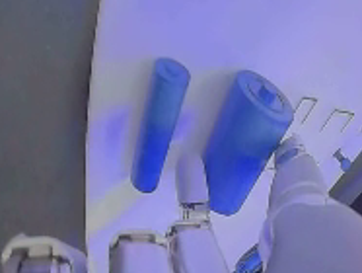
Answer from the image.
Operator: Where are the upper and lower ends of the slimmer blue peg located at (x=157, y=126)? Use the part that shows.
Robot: (x=175, y=60) and (x=141, y=192)
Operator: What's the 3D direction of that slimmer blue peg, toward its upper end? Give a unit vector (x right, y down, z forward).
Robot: [0.30, -0.76, -0.57]
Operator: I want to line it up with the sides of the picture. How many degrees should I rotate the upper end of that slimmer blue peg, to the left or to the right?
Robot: turn it 14 degrees to the left
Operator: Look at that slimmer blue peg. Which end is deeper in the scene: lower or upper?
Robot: the lower end
